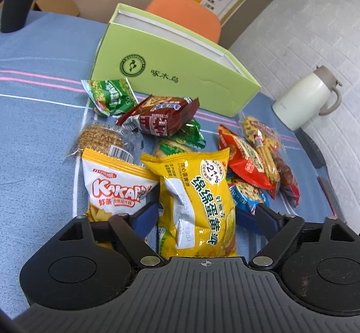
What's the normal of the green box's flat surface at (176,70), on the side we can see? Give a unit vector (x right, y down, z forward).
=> x=0.26, y=0.83, z=-0.49
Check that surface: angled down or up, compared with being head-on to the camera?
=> down
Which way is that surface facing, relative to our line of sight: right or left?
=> right
